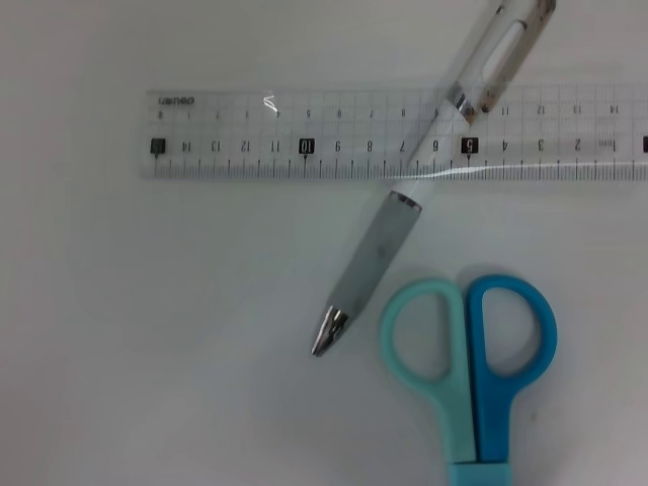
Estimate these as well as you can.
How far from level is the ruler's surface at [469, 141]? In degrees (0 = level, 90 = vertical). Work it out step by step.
Normal (right, down, forward): x=-0.22, y=-0.19, z=-0.96
Up: x=-0.09, y=-0.09, z=-0.99
Result: 9°
